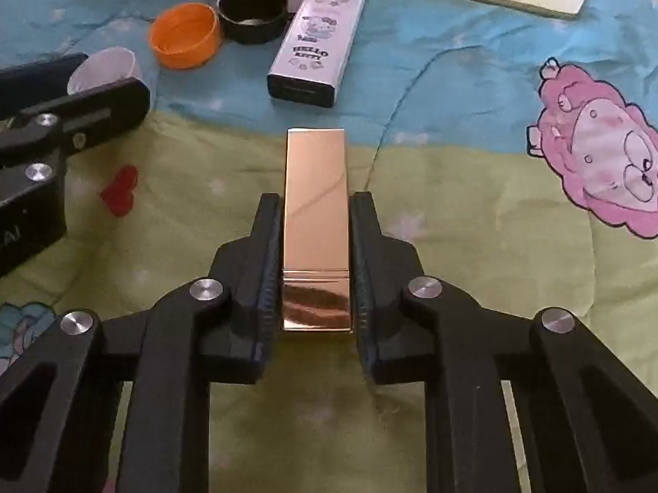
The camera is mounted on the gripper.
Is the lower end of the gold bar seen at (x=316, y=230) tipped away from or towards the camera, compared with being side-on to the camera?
Towards
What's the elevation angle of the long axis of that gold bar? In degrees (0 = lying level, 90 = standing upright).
5 degrees
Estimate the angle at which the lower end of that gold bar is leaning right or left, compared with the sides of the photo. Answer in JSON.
{"direction": "none", "degrees": 0}
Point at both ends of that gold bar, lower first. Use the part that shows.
(x=316, y=331) and (x=315, y=128)
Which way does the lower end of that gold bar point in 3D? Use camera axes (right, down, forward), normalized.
x=0.02, y=0.97, z=-0.25
